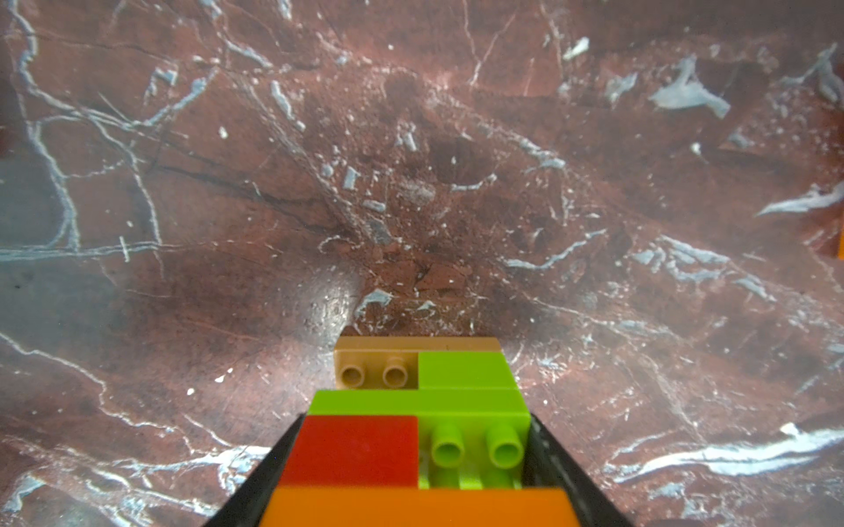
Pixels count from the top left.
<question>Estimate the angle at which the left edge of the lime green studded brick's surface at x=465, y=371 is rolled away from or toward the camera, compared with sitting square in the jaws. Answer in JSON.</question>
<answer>{"direction": "none", "degrees": 0}</answer>
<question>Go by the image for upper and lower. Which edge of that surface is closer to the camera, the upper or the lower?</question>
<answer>Lower</answer>
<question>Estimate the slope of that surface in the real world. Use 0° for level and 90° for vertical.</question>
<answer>90 degrees</answer>
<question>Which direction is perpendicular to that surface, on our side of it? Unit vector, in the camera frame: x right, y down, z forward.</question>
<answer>x=0.02, y=-0.95, z=-0.31</answer>
